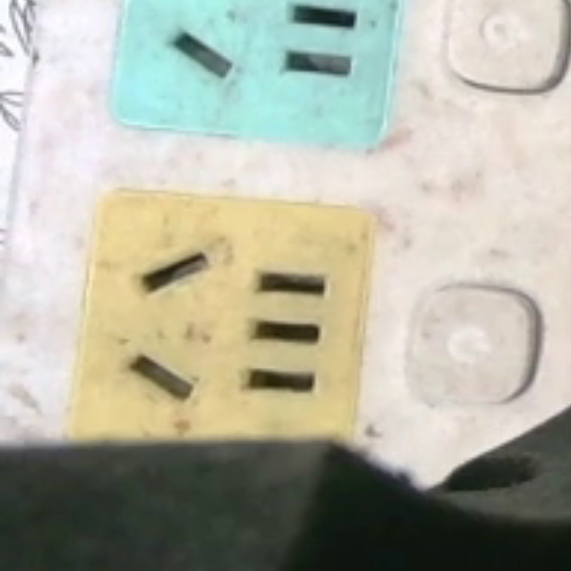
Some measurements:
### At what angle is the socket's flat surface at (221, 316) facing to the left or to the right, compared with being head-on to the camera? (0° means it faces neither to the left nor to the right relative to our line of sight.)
Left by 22 deg.

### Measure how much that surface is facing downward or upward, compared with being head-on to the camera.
Down by 7 deg.

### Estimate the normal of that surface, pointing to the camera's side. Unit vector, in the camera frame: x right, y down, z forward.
x=-0.34, y=0.10, z=-0.94

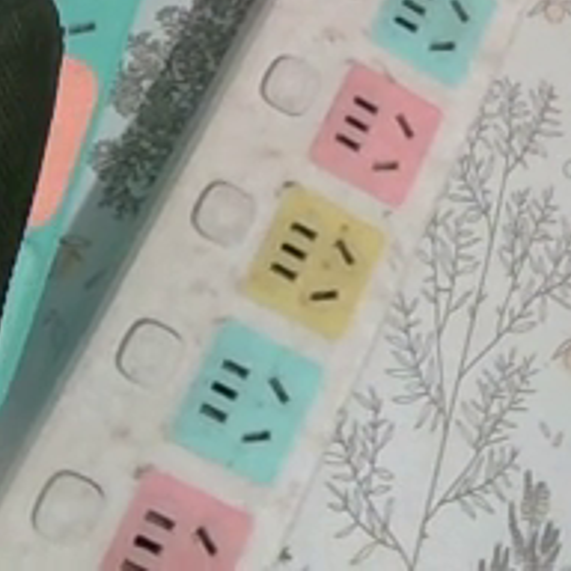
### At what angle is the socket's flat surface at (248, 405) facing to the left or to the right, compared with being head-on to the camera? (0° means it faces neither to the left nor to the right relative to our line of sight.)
Right by 14 deg.

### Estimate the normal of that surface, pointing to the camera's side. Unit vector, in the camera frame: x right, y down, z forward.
x=0.26, y=0.07, z=-0.96

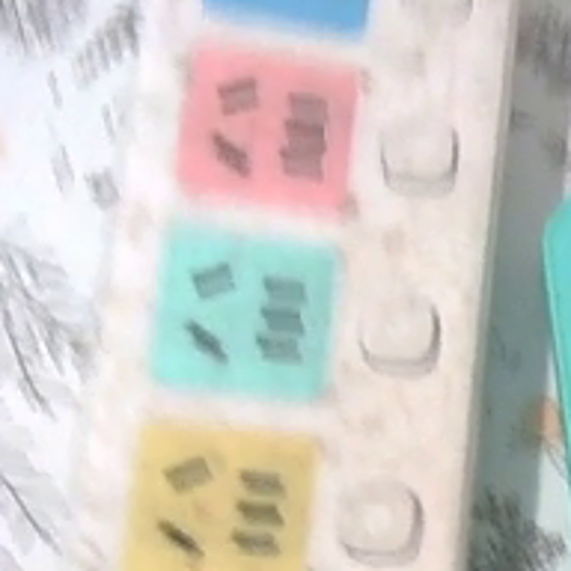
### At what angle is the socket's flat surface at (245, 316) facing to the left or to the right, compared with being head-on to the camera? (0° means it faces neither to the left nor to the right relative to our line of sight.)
Left by 9 deg.

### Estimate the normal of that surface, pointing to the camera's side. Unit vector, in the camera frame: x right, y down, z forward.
x=-0.12, y=-0.30, z=-0.95

